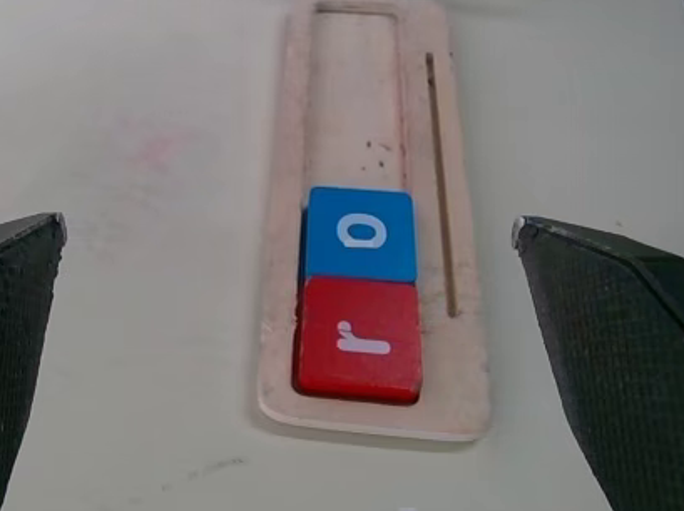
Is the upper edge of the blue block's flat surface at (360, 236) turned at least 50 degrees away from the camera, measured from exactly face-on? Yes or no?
No.
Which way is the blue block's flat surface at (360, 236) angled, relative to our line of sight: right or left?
Right.
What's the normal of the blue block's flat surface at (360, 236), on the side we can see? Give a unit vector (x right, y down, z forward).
[0.12, -0.51, -0.85]
